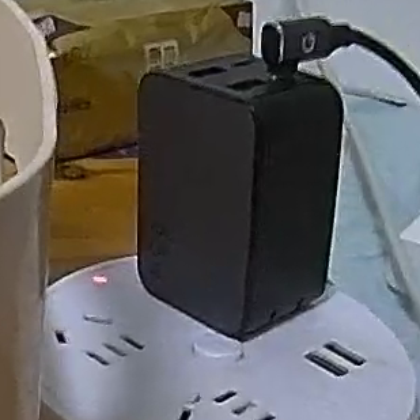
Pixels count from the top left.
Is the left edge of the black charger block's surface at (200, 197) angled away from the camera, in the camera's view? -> Yes
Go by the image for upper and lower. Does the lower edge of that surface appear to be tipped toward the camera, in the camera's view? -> No
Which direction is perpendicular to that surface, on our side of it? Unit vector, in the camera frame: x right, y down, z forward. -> x=-0.64, y=0.26, z=-0.72
